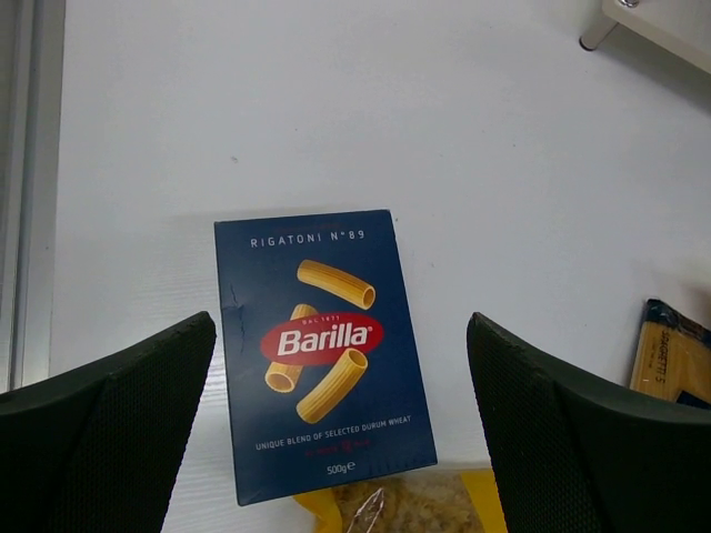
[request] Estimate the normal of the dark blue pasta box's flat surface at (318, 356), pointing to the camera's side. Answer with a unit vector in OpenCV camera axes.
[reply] (0.21, -0.29, -0.93)
